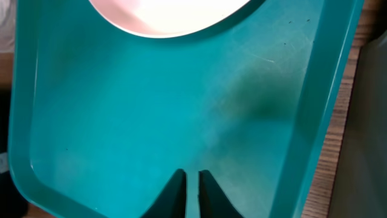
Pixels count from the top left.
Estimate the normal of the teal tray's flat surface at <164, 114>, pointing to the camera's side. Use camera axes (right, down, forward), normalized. [-0.33, 0.06, -0.94]
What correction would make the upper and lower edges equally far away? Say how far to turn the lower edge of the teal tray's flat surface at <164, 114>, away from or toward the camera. turn it toward the camera by 6 deg
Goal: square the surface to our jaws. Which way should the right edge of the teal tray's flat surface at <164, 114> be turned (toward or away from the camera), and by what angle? turn it away from the camera by 19 deg
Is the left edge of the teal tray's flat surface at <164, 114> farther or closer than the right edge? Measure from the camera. farther
